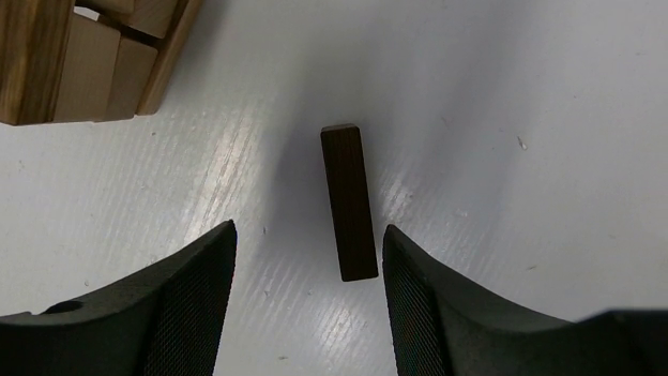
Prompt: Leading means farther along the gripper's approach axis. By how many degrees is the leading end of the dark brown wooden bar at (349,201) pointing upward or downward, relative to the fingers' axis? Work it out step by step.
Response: Ends: upper (337,125); lower (360,280)
Axis, lower to upper (right, down, forward): (-0.15, -0.97, -0.19)
Fingers: (0.00, -0.78, 0.62)
Result: up by 49 deg

